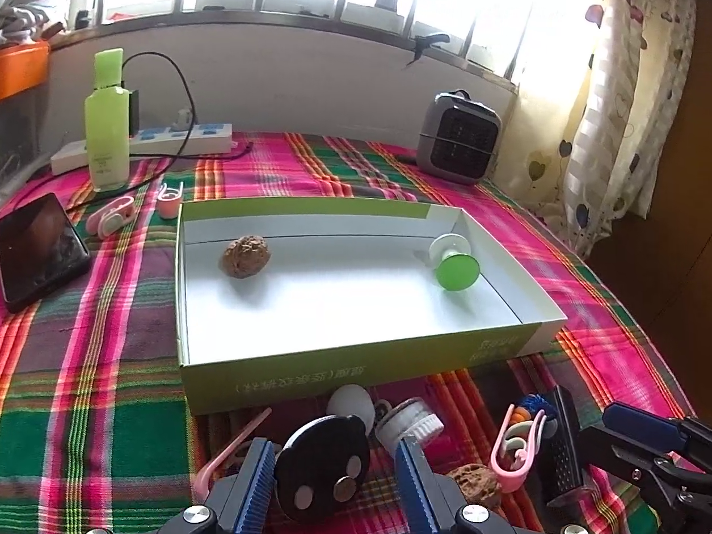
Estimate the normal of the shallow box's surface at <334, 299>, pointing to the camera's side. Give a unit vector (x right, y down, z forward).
(0.23, -0.79, -0.56)

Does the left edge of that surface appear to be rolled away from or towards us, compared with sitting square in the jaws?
towards us

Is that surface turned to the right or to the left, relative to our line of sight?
to the right

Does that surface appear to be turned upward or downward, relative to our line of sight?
upward

